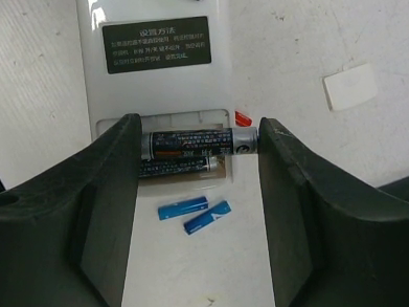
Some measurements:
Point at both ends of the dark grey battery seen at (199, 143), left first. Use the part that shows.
(141, 147) and (257, 139)
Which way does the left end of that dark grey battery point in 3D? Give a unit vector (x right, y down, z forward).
[-1.00, 0.06, -0.01]
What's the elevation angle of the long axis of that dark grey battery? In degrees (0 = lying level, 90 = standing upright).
9 degrees
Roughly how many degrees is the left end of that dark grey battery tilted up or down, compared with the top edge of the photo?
4 degrees down
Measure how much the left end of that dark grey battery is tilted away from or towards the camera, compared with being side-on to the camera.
0 degrees
